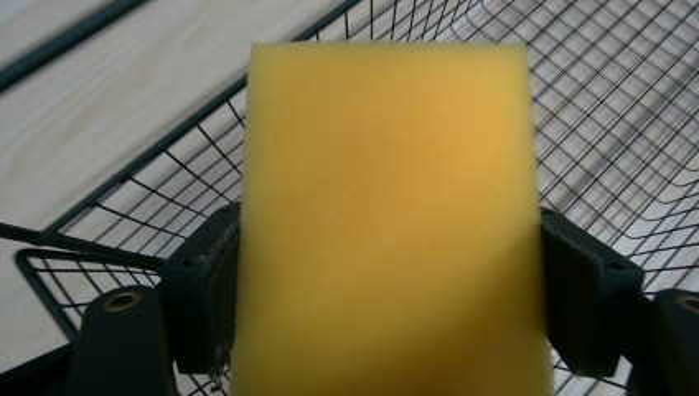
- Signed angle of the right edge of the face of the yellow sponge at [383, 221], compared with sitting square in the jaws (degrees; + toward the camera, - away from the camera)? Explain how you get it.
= Normal (right, down, forward): (0.00, -0.12, -0.99)
Line between the fingertips: (1.00, 0.00, 0.00)
Result: 0
